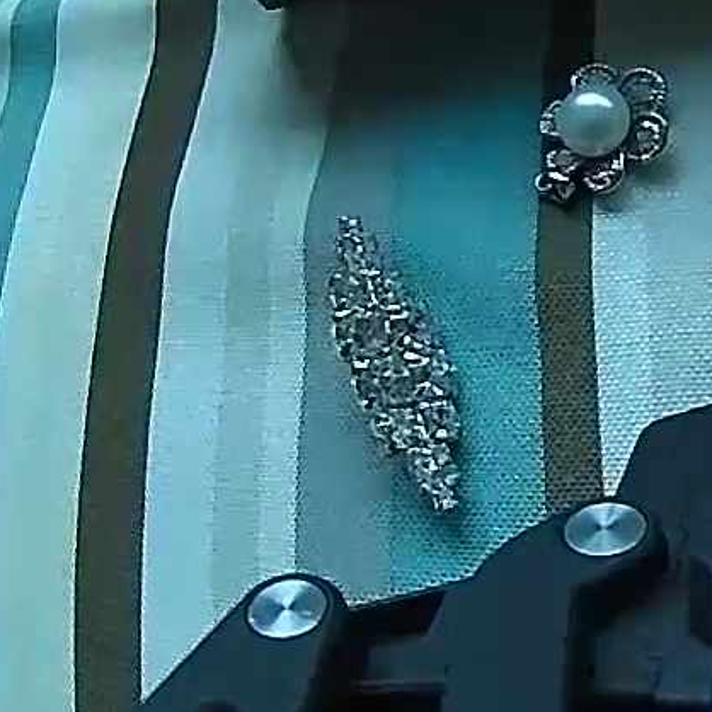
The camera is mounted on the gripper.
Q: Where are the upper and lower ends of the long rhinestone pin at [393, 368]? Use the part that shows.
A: [343, 218] and [452, 514]
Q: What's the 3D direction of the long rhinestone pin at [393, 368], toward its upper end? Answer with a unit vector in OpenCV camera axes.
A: [-0.29, -0.88, 0.38]
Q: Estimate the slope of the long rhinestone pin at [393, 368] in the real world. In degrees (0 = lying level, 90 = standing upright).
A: 6 deg
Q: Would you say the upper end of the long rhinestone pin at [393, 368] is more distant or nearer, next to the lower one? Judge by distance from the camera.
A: More distant
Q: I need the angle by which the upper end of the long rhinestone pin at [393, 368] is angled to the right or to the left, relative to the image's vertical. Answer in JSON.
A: {"direction": "left", "degrees": 20}
